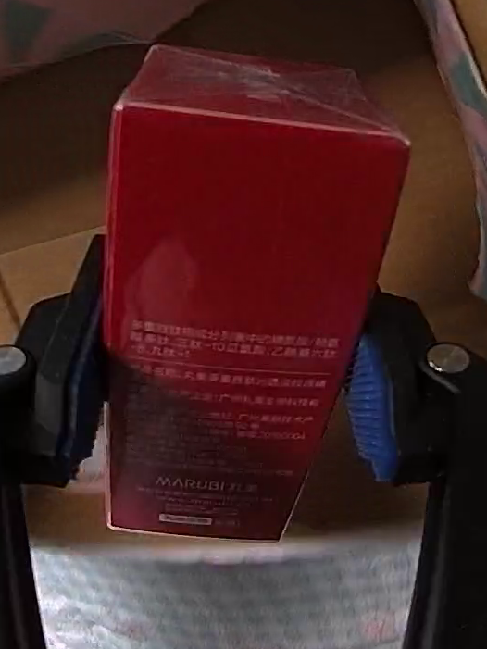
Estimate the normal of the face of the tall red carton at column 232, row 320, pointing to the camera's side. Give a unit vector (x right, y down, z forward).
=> x=0.02, y=0.59, z=-0.81
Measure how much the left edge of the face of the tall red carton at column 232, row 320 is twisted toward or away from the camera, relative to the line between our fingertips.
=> 1 degree away from the camera
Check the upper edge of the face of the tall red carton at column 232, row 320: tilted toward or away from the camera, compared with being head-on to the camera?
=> Toward the camera
